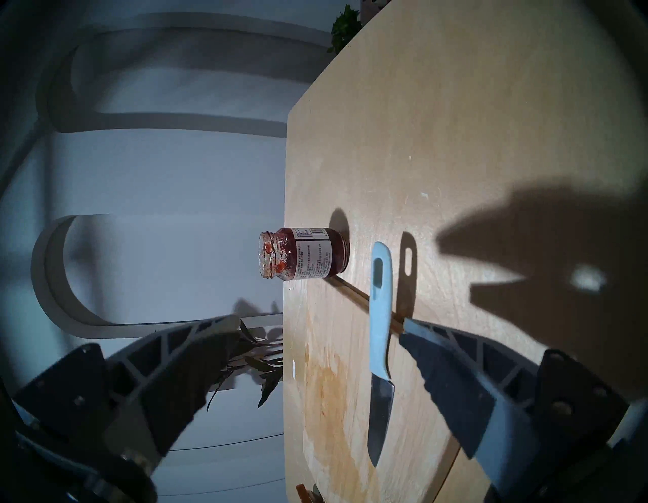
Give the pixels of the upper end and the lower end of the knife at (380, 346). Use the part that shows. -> (379, 241) and (375, 466)
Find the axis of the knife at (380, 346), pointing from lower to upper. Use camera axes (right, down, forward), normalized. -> x=-0.04, y=-0.99, z=-0.12
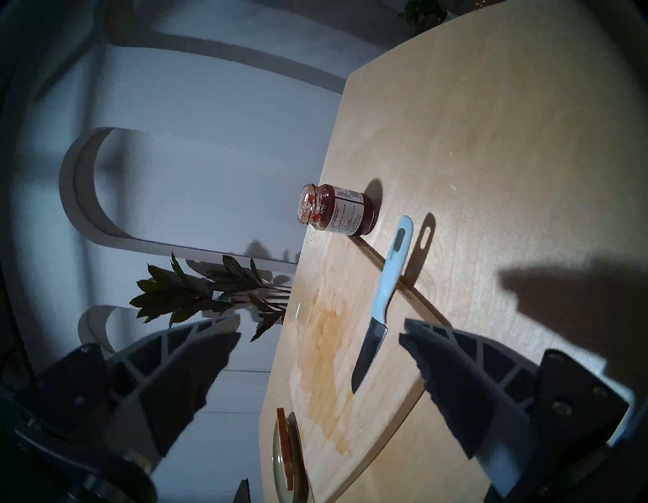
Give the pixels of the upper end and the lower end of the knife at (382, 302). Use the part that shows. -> (407, 215) and (354, 393)
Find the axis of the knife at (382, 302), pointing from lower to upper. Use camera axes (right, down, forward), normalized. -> x=0.19, y=-0.94, z=-0.28
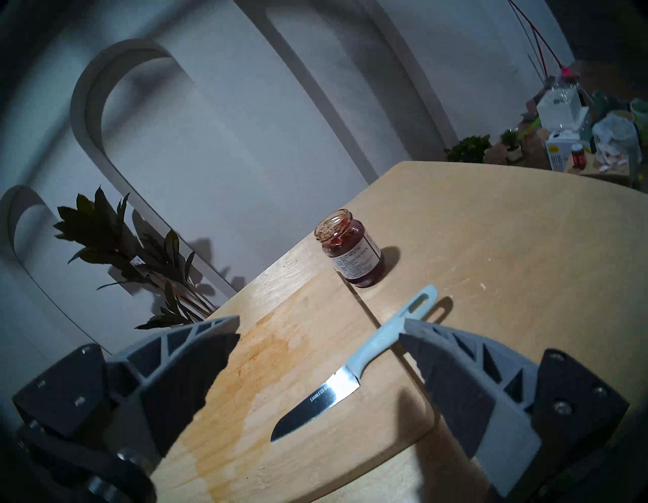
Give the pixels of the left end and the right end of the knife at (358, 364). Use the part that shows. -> (271, 442) and (433, 286)
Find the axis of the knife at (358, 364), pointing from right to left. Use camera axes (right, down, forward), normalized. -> x=-0.71, y=0.70, z=-0.04
